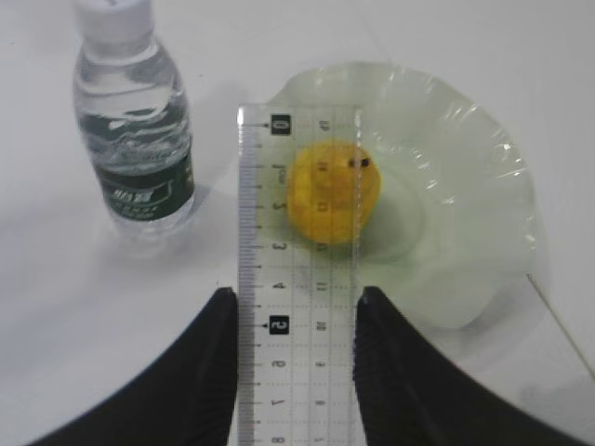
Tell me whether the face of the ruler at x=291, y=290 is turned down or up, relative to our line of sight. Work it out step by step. Normal (right, down, forward): x=0.09, y=0.07, z=-0.99
Result: down
